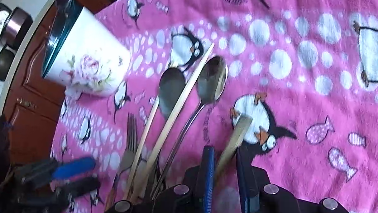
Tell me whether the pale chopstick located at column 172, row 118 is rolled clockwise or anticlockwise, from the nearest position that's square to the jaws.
Clockwise

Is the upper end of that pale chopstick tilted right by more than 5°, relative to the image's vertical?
Yes

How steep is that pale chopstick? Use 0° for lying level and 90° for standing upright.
3°

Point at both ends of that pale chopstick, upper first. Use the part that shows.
column 213, row 43 and column 135, row 195

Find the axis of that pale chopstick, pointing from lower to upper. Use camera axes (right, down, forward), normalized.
(0.47, -0.88, -0.02)

